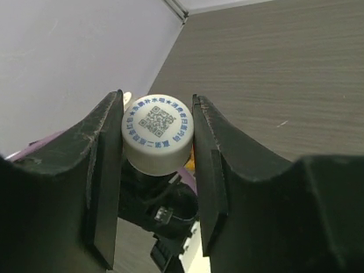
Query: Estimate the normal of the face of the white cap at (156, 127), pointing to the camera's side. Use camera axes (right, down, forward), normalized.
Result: [0.07, -0.55, -0.83]
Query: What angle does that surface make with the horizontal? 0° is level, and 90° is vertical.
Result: 41°
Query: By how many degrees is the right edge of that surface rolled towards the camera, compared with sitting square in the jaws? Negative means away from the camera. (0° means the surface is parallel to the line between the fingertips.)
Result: -2
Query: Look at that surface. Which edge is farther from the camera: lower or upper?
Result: Upper
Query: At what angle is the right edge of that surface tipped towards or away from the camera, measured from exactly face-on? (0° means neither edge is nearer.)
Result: Away by 1°
